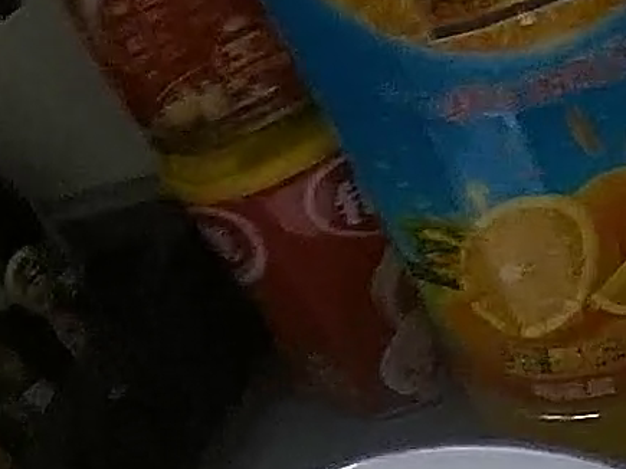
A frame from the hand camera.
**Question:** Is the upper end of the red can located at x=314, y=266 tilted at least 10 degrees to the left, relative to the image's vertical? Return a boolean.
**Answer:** True

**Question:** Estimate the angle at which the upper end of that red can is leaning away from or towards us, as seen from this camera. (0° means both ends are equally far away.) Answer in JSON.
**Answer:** {"direction": "towards", "degrees": 33}

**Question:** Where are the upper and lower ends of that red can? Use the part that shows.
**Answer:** x=223, y=120 and x=405, y=415

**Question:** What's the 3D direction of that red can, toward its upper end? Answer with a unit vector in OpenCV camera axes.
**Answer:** x=-0.44, y=-0.74, z=-0.51

